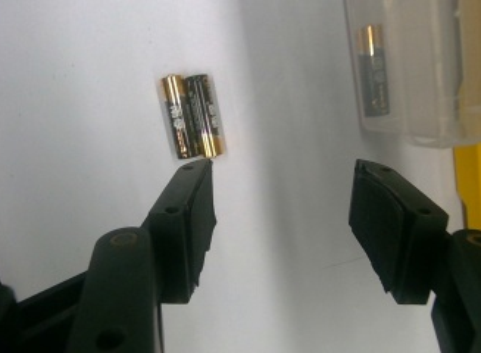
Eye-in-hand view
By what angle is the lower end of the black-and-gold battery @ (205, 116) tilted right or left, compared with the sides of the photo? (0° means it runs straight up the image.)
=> Right by 12 degrees.
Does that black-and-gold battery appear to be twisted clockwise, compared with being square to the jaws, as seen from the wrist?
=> No.
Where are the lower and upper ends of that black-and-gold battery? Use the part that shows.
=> (214, 156) and (196, 75)
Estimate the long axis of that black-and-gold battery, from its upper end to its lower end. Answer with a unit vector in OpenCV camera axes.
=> x=0.19, y=0.96, z=0.22
